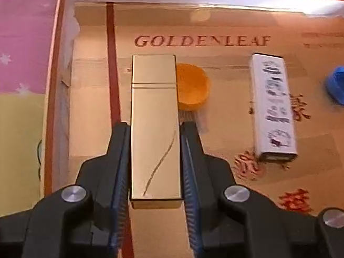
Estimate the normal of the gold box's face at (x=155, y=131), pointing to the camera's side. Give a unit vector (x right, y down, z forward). x=0.11, y=-0.37, z=-0.92
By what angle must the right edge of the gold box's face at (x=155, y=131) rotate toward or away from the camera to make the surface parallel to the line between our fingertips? turn it toward the camera by 3 deg
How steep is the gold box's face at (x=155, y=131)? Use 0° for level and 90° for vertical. 8 deg
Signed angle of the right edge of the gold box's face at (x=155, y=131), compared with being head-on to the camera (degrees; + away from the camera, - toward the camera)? 4
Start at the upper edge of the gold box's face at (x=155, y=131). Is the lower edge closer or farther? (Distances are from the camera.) closer
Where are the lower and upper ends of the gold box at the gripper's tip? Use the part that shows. (x=157, y=208) and (x=152, y=54)
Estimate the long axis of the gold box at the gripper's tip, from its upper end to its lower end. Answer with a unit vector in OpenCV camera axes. x=0.06, y=0.93, z=-0.37
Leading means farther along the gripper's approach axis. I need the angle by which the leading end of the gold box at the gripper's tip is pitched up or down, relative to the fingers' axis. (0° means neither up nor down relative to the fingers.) up by 39 deg
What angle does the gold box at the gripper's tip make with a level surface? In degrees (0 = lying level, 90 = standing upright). 7 deg
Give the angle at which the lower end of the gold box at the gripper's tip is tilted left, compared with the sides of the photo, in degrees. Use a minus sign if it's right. -2
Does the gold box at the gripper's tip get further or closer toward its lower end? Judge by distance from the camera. closer
